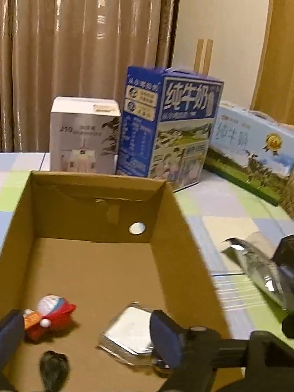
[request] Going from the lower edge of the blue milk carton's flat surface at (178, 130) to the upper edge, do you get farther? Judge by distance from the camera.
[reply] no
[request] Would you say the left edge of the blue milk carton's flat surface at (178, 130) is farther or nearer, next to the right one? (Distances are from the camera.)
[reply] nearer
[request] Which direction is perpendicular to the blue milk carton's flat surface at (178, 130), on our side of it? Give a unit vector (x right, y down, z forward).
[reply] x=0.70, y=0.47, z=-0.54
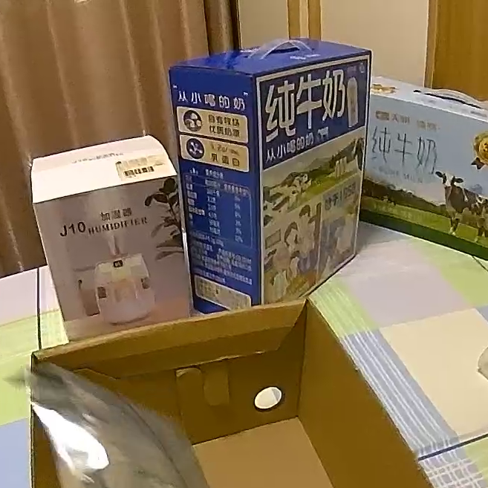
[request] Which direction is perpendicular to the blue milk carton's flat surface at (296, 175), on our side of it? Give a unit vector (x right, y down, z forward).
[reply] x=0.80, y=0.27, z=-0.54
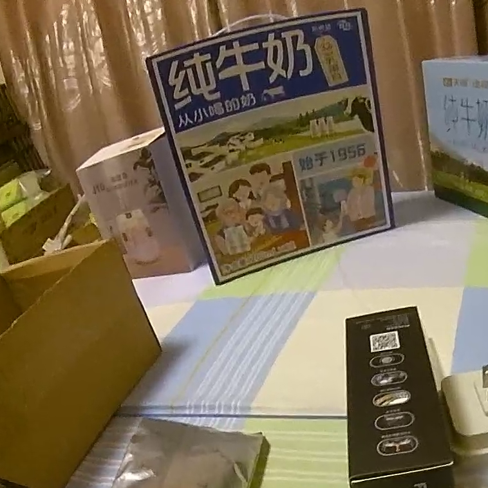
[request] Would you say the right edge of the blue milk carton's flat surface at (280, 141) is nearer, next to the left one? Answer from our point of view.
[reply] no
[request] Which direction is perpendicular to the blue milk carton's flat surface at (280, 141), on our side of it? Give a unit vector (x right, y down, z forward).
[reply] x=0.14, y=0.32, z=-0.94
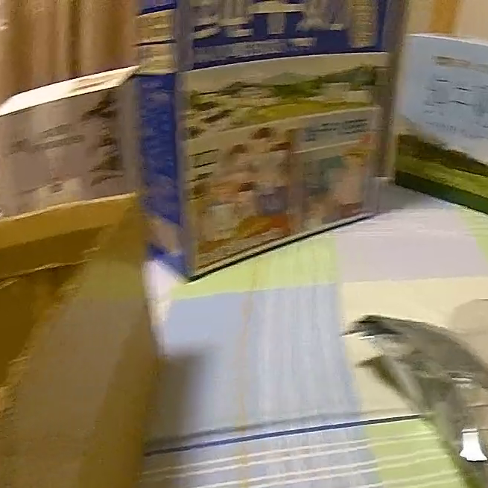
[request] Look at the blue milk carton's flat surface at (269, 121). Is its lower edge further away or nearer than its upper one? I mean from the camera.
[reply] further away
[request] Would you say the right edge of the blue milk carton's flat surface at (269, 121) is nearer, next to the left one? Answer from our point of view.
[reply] no
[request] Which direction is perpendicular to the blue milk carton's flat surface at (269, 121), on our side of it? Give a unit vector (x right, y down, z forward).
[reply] x=0.52, y=0.31, z=-0.80
